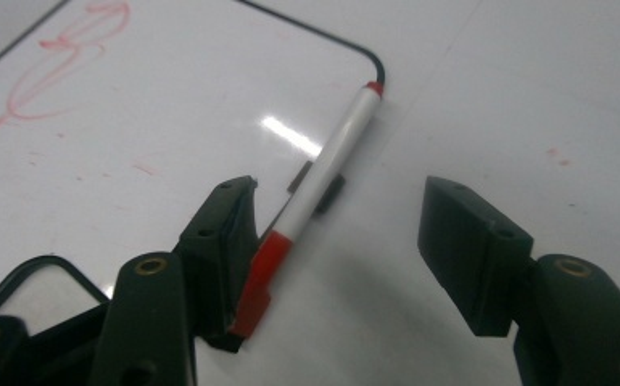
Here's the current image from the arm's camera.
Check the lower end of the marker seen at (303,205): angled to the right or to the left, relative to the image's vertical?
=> to the left
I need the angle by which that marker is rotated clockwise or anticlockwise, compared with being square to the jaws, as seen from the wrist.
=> 34° clockwise
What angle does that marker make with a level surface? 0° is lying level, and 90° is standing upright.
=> 3°
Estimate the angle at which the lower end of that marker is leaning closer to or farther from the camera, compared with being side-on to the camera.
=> 14° closer to the camera
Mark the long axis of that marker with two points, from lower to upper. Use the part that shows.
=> (229,332) and (376,81)
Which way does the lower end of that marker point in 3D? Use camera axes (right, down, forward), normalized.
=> (-0.49, 0.84, -0.24)
